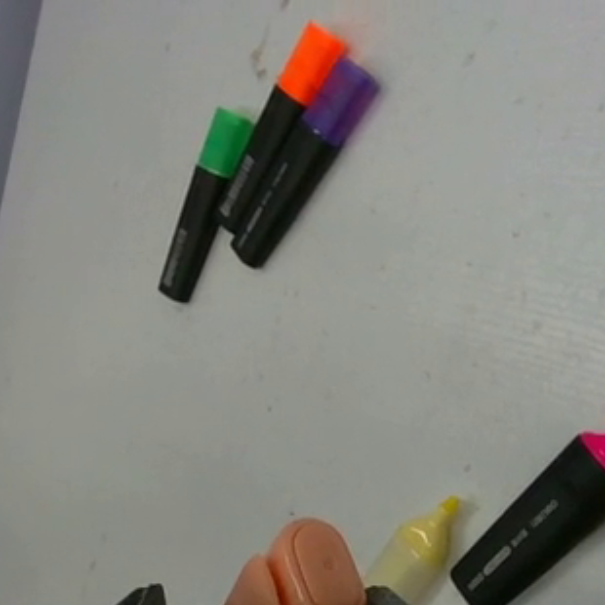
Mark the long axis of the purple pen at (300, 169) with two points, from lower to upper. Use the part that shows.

(244, 262) and (361, 68)

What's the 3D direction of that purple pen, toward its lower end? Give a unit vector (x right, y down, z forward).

x=-0.53, y=0.78, z=0.32

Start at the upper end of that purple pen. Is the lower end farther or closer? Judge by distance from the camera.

farther

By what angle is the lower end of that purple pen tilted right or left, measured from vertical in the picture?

left by 31 degrees

